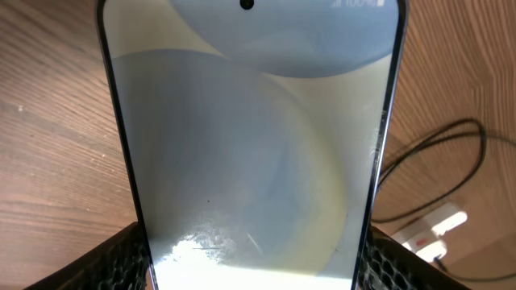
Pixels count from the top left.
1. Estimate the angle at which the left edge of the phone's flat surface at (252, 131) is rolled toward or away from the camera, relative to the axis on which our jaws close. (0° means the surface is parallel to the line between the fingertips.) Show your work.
Normal (right, down, forward): (-0.03, 0.34, -0.94)
Line between the fingertips: (1.00, 0.01, 0.00)
Result: 2 degrees away
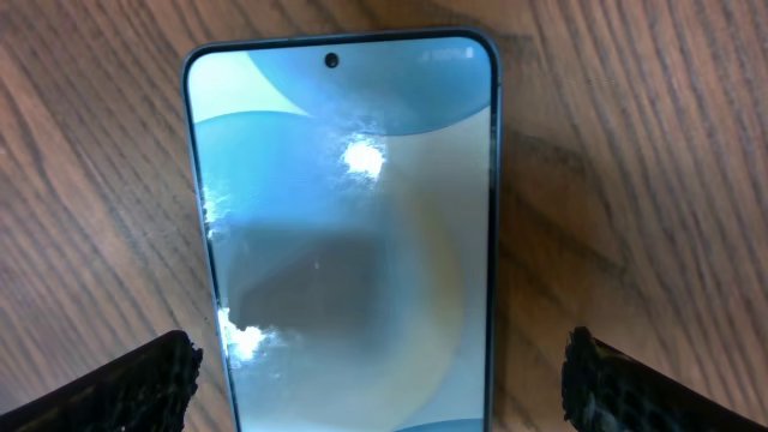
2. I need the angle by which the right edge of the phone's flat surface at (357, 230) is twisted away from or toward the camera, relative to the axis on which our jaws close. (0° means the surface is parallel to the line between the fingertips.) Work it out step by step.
Normal (right, down, forward): (-0.09, 0.23, -0.97)
Line between the fingertips: (1.00, 0.01, 0.00)
Result: 5 degrees toward
